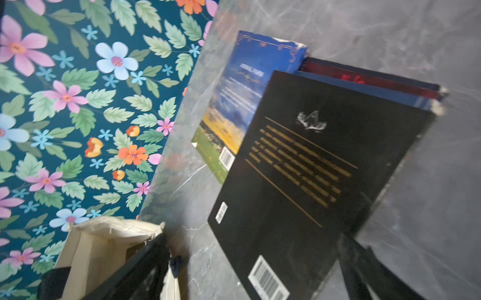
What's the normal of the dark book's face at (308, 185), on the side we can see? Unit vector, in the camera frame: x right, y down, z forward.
(-0.69, -0.19, -0.70)
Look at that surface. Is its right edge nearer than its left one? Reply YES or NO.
YES
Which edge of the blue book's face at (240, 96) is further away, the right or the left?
the left edge
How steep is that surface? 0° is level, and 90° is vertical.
3°
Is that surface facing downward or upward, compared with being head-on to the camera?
upward
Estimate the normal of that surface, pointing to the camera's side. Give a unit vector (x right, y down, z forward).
(-0.70, -0.17, -0.70)
